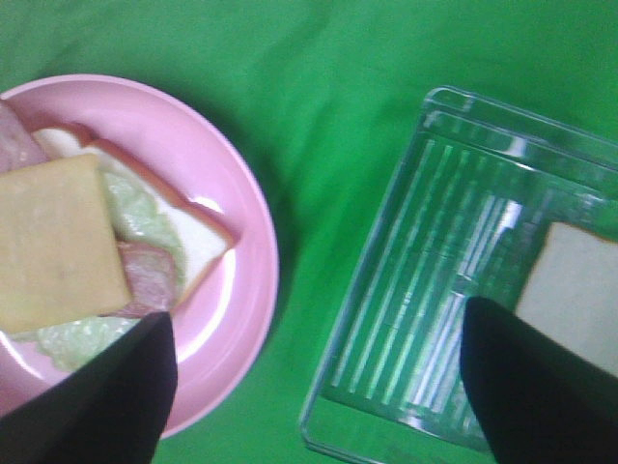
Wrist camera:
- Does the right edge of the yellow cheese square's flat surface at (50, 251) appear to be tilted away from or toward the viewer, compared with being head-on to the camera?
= toward the viewer
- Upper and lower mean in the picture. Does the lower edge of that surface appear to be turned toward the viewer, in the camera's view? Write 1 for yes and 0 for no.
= 0
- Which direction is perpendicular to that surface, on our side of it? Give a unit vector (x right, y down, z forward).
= (-0.09, 0.18, -0.98)
